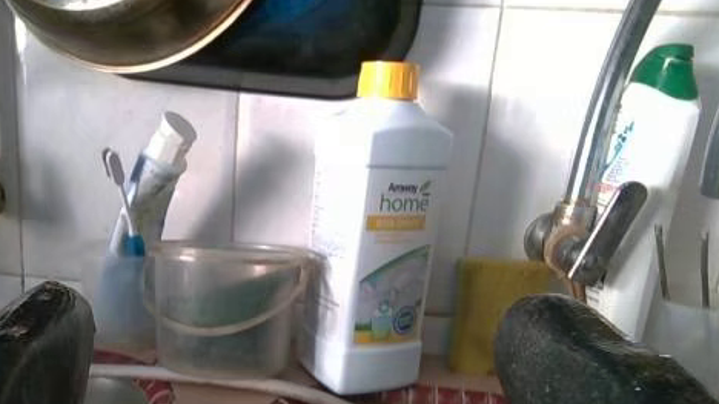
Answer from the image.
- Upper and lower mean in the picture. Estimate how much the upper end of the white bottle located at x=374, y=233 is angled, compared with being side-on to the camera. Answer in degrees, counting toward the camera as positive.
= 9
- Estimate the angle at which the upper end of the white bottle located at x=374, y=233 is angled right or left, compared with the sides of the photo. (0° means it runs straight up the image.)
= 6° right.
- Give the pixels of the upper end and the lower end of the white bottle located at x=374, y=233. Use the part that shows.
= x=393, y=62 and x=356, y=396
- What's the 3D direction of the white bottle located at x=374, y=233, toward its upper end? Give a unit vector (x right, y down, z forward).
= [0.09, -0.99, -0.10]
